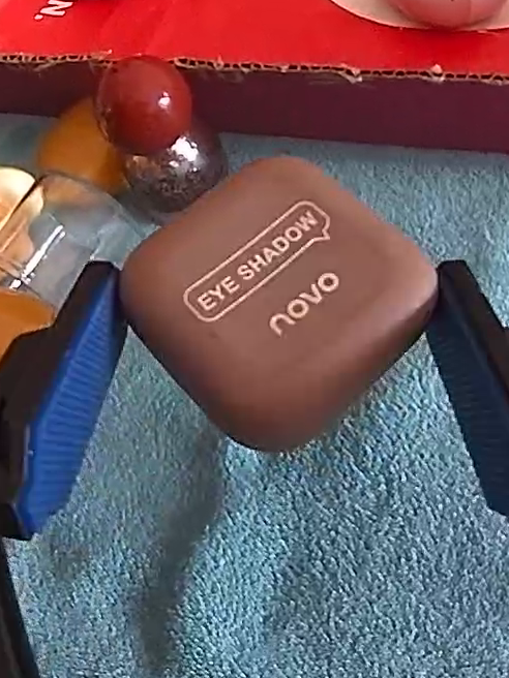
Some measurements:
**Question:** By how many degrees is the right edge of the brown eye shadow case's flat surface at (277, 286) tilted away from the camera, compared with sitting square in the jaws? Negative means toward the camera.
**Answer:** -3

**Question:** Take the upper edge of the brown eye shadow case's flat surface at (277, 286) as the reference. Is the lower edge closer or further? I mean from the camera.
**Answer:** closer

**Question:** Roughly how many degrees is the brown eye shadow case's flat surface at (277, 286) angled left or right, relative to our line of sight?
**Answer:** 2 degrees left

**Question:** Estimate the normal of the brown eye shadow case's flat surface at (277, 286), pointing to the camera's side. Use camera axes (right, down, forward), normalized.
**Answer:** (-0.07, -0.36, -0.93)

